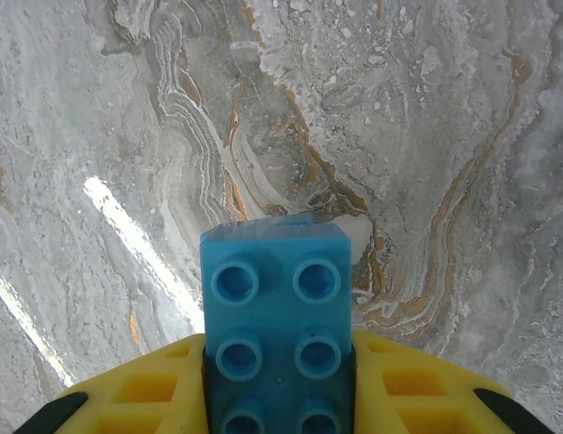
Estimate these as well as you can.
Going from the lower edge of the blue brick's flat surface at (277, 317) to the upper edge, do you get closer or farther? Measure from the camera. Closer
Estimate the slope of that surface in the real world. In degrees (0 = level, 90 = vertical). 7°
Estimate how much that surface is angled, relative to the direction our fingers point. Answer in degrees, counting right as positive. -1
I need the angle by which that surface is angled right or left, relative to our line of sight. 0°
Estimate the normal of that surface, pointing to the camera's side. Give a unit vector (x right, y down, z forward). (0.01, 0.08, -1.00)
